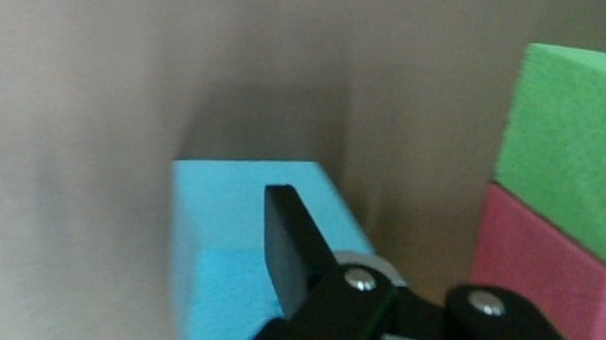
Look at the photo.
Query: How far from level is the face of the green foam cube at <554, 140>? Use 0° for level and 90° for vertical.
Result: 87°
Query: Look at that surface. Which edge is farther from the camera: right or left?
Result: the left edge
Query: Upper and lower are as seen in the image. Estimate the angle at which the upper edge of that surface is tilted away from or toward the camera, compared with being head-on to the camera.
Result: away from the camera by 1°
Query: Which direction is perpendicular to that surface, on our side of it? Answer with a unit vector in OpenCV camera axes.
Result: [-0.93, -0.03, -0.37]
